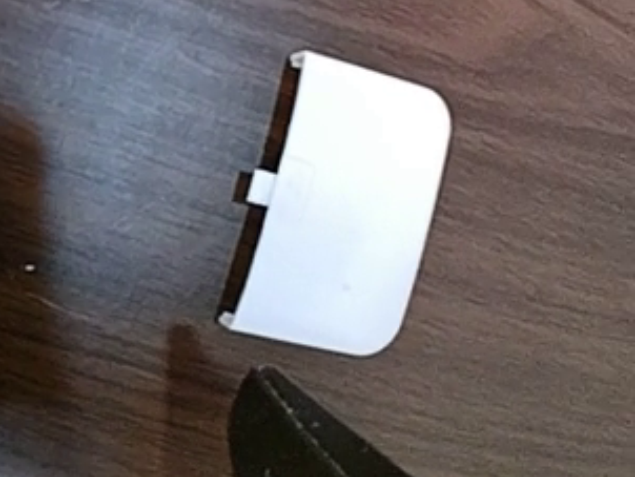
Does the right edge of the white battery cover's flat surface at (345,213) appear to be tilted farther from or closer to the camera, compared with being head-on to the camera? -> farther
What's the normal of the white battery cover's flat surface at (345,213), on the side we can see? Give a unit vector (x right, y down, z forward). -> x=0.37, y=0.12, z=-0.92
